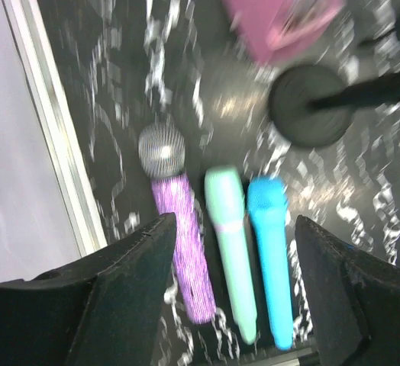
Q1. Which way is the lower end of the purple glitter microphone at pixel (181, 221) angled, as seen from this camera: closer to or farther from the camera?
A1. farther from the camera

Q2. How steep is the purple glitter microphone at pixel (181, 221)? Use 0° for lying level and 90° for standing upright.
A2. 4°

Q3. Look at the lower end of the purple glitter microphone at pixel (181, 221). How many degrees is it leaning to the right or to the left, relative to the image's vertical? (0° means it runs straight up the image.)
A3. to the right by 14°

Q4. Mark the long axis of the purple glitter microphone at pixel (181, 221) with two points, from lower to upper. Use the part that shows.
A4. (207, 321) and (156, 123)

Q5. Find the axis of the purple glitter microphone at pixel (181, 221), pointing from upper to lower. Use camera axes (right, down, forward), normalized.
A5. x=0.21, y=0.95, z=0.24

